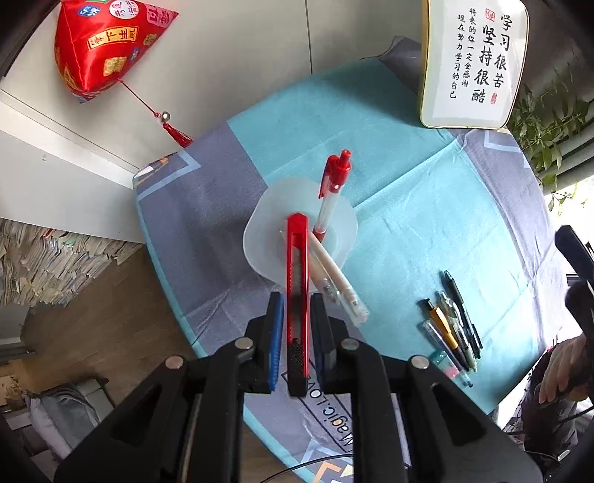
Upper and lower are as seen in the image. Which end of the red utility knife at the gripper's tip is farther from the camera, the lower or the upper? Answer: upper
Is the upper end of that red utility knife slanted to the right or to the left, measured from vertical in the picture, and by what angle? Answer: 0°
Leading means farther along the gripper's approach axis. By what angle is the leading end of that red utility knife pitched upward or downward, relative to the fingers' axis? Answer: up by 46°
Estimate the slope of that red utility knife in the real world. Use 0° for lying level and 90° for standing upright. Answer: 23°
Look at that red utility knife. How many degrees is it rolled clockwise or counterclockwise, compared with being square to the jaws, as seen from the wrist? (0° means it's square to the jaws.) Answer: CCW by 1°
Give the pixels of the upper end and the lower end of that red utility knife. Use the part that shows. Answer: 297,213 and 298,396
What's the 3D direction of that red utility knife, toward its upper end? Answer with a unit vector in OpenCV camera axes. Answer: (0.00, -0.87, 0.49)
